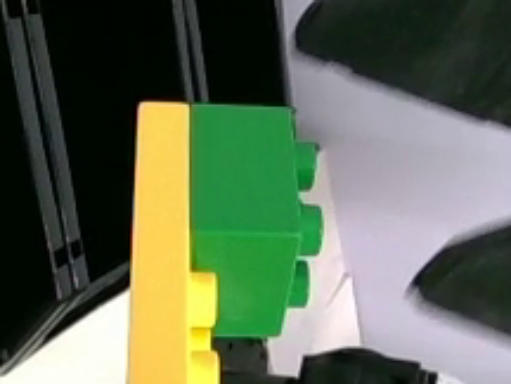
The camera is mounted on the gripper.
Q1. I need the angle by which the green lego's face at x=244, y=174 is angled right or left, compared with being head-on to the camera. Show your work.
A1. Normal (right, down, forward): [0.07, -0.69, -0.72]
Result: 5° right

